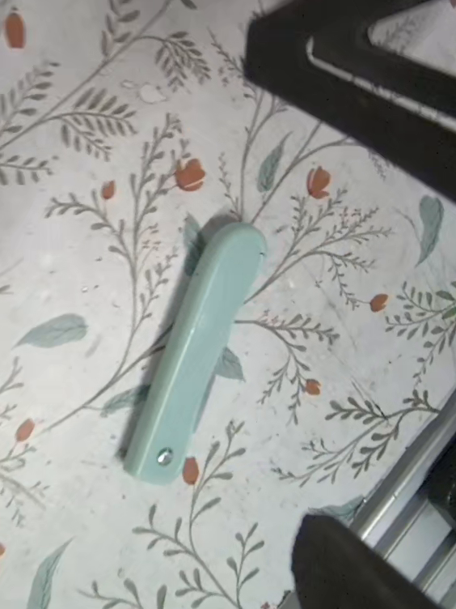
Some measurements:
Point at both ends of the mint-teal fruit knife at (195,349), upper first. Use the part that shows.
(242,222) and (145,482)

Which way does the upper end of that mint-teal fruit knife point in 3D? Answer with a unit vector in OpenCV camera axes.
x=0.37, y=-0.93, z=-0.01

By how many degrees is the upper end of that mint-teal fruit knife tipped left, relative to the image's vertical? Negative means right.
-21

